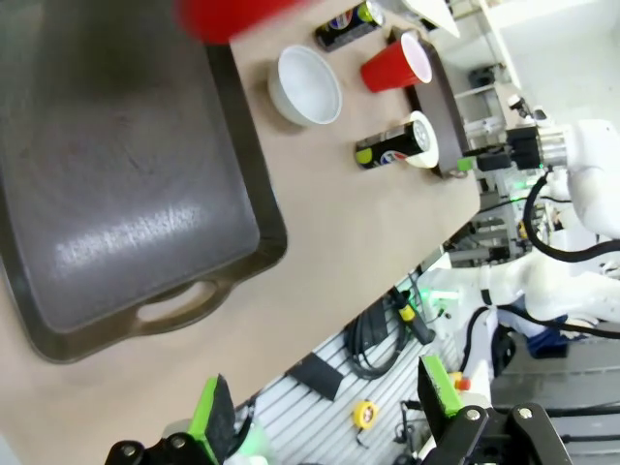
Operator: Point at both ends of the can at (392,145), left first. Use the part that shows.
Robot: (355,157) and (429,133)
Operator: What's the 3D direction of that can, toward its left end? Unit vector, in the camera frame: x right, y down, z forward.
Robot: x=-0.70, y=0.14, z=0.70
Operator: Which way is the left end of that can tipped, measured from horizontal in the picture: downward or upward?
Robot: Down.
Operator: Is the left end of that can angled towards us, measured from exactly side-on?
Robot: No.
